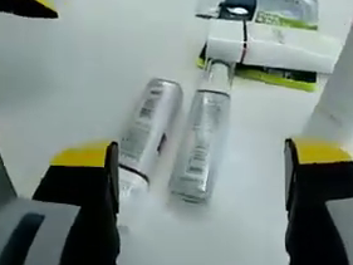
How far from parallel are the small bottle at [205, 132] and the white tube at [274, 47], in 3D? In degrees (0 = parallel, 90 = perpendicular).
83°
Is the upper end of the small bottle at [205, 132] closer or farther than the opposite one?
Farther
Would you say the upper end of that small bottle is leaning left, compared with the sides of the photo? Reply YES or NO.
NO
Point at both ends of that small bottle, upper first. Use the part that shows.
[221, 61] and [187, 201]
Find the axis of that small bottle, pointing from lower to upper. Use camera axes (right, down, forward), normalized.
x=0.27, y=-0.87, z=0.41
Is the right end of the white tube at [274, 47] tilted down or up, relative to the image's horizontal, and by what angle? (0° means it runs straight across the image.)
8° down
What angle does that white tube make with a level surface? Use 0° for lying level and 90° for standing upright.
9°
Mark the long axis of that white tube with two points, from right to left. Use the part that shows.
[339, 56] and [208, 38]
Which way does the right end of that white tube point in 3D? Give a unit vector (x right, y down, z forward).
x=0.99, y=0.15, z=-0.03
